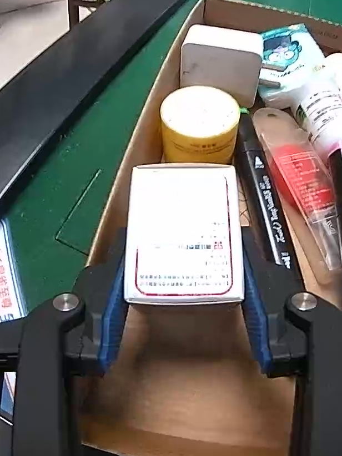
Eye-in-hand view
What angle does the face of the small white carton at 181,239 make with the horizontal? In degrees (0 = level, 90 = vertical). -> 10°.
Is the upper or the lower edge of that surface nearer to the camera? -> Lower.
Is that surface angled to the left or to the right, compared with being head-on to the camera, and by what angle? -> 0°.
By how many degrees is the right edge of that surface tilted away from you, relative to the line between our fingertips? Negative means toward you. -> 0
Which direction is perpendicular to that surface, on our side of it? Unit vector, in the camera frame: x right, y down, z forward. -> (-0.02, -0.35, -0.94)
